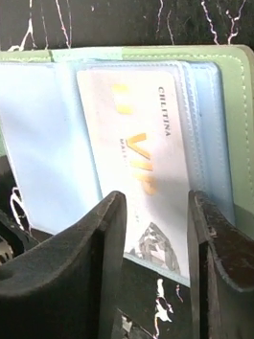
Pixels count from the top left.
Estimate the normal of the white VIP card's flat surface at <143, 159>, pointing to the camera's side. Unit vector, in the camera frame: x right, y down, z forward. (-0.70, 0.39, -0.59)
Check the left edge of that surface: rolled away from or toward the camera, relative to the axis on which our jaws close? away
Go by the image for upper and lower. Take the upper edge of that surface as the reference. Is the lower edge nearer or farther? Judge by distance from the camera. farther
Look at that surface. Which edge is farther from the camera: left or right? left
